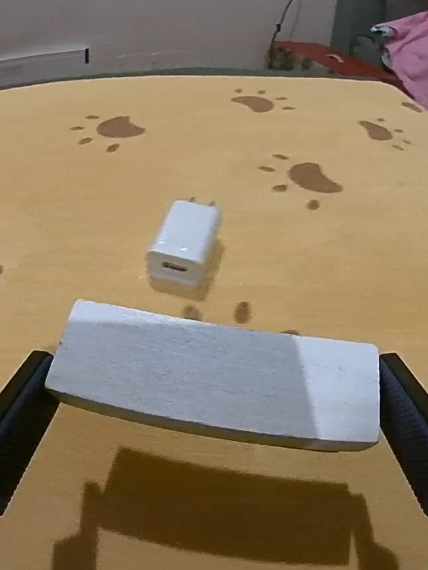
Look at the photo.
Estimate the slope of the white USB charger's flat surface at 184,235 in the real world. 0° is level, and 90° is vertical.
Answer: 2 degrees
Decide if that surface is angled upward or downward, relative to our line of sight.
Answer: Upward
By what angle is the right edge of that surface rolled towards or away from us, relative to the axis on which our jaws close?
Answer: 4 degrees away from us
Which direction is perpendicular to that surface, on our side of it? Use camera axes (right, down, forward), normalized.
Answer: (0.09, -0.63, -0.77)
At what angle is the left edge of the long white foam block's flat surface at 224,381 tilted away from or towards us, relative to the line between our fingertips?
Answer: 1 degree towards us
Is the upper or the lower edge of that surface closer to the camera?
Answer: The lower edge
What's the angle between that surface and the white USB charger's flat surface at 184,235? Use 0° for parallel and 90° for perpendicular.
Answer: 6 degrees
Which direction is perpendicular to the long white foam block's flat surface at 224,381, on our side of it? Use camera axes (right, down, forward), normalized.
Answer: (0.04, -0.56, -0.83)
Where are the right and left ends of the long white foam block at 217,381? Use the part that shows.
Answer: 384,402 and 53,344
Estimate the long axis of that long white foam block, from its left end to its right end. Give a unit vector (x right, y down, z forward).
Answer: (0.98, 0.17, -0.07)
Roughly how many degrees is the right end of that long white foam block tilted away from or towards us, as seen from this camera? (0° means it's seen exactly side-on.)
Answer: 1 degree towards us
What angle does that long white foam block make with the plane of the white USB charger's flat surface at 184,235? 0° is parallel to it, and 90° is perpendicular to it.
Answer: 2 degrees
